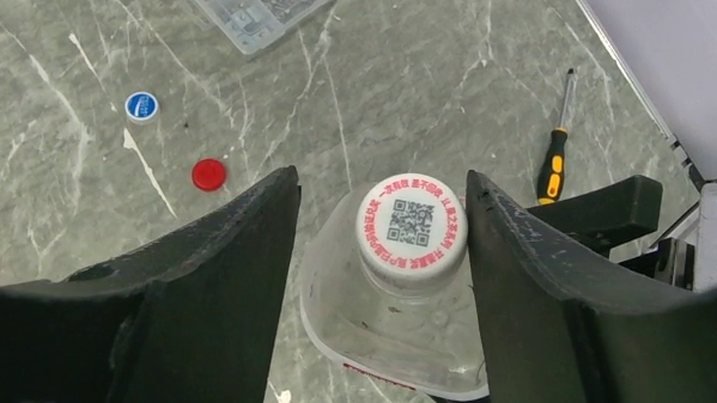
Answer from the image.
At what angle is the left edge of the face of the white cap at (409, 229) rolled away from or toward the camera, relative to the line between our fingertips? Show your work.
Normal (right, down, forward): [-0.09, -0.29, -0.95]
Line between the fingertips: [1.00, 0.02, -0.09]
Result: 1 degree away
